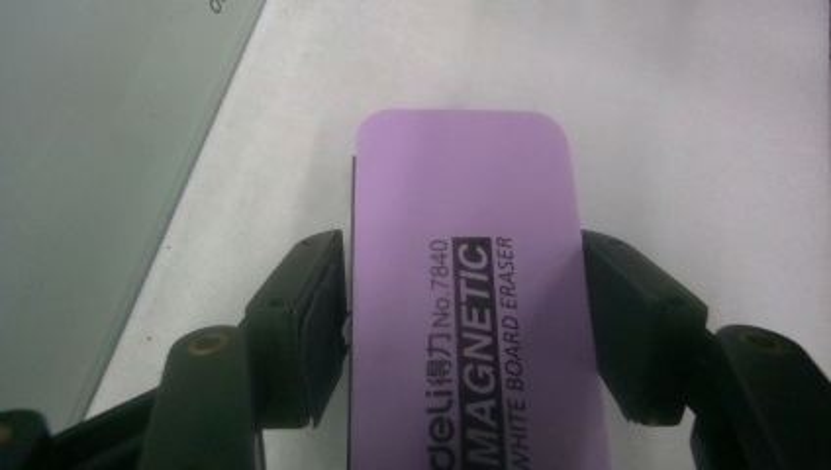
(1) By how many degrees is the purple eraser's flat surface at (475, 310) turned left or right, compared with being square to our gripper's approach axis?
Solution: Right by 6°
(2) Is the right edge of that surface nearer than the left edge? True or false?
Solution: False
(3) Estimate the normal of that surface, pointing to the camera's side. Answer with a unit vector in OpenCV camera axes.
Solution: x=0.10, y=-0.22, z=-0.97
